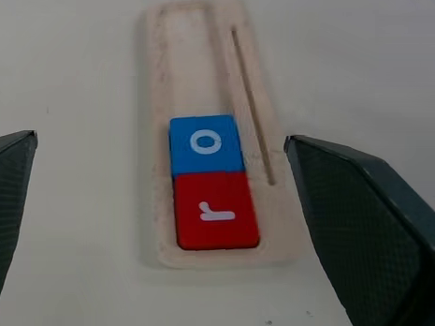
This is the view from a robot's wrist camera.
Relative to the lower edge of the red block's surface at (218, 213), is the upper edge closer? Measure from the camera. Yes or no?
No.
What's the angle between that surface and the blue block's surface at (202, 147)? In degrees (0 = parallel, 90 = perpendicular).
3°.
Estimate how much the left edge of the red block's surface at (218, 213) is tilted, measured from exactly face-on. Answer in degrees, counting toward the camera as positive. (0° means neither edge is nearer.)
2
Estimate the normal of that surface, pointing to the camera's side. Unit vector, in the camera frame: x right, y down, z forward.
[0.03, -0.48, -0.88]
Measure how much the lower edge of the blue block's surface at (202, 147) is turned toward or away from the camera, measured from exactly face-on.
33° toward.
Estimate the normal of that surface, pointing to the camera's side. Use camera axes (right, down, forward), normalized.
[0.07, -0.51, -0.86]
